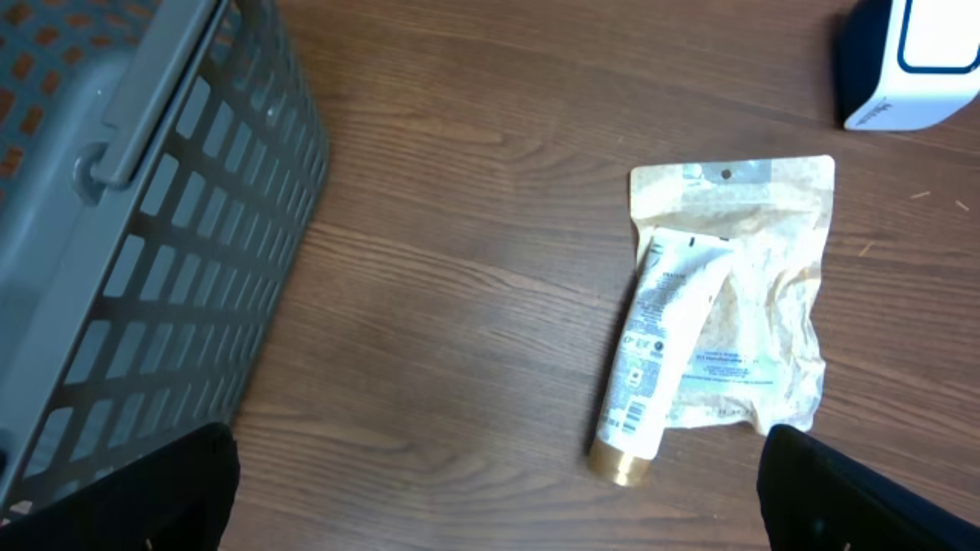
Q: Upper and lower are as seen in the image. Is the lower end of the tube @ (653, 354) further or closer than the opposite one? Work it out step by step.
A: Ends: lower (610, 481); upper (694, 230)
Axis, upper to lower (right, down, forward): (-0.38, 0.91, -0.20)
Result: Closer.
